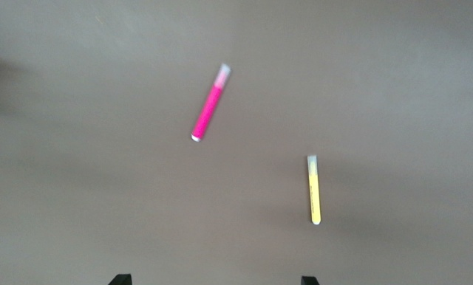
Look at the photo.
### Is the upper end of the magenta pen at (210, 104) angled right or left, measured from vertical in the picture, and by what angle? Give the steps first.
Ends: upper (227, 65); lower (194, 140)
Result: 24 deg right.

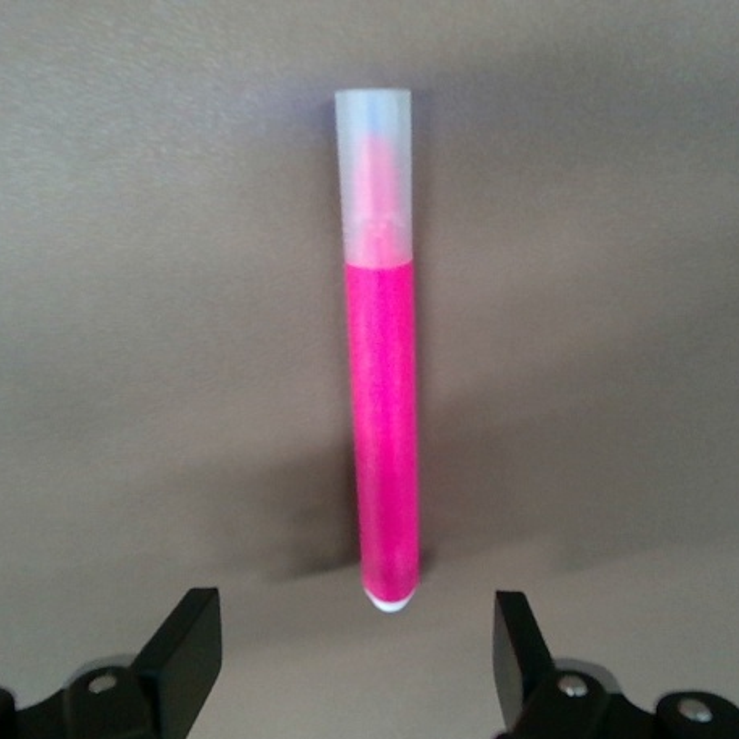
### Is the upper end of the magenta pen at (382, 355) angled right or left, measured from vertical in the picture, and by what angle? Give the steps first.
Ends: upper (369, 89); lower (395, 610)
Result: 3 deg left.

